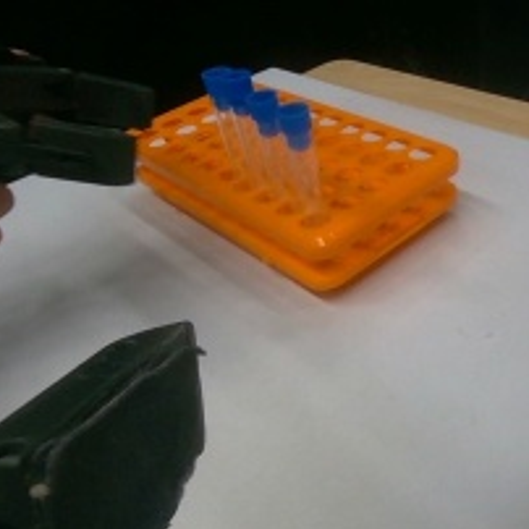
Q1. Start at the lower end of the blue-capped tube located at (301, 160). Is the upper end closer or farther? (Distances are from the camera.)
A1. Closer

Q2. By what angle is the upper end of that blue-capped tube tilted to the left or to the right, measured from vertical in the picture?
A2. 9° to the left

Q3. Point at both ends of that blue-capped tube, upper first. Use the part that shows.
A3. (293, 102) and (309, 214)

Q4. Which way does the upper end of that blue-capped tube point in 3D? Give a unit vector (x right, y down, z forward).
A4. (-0.17, -0.69, -0.70)

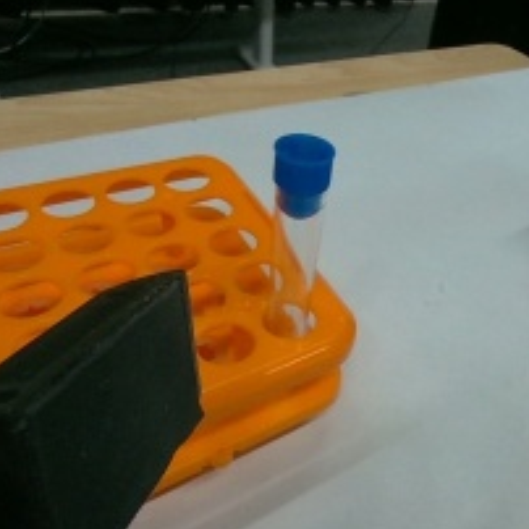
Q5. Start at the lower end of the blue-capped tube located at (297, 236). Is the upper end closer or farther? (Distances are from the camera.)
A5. Closer

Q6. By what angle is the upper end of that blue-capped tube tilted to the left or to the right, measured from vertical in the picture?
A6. 6° to the right

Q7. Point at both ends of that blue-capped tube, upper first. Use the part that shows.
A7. (308, 134) and (286, 336)

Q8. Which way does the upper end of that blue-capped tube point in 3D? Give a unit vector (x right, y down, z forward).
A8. (0.05, -0.73, -0.68)

